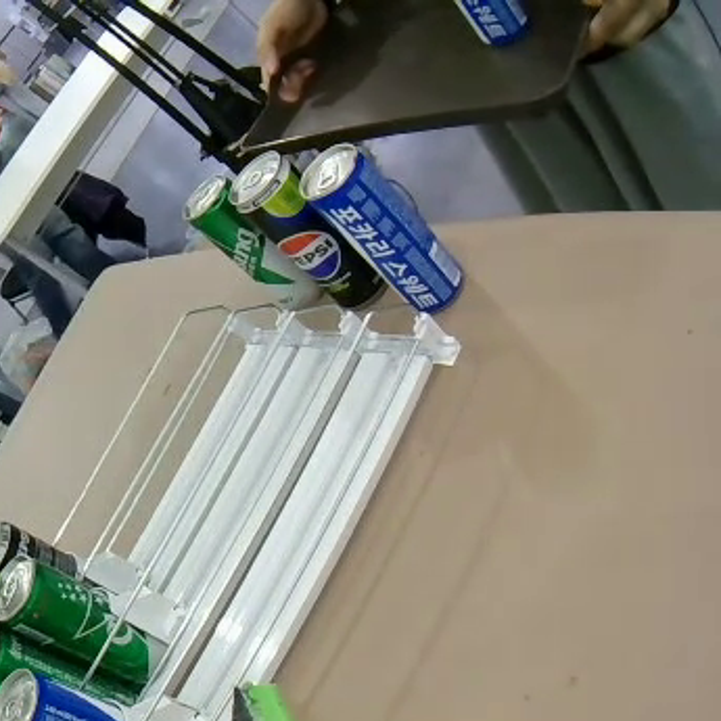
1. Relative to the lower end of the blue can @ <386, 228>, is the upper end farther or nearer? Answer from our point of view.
nearer
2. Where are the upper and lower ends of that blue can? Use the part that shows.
<317, 156> and <450, 303>
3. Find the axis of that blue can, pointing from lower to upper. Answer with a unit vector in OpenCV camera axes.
(-0.60, -0.59, -0.54)
